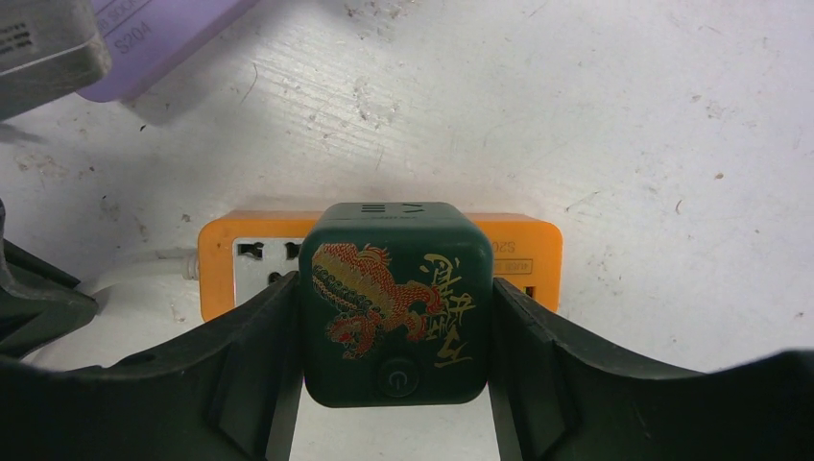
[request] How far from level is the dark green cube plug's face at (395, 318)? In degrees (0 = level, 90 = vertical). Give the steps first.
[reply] Normal (right, down, forward): x=0.06, y=0.17, z=-0.98
Up: x=0.14, y=0.15, z=-0.98
Result: 5 degrees
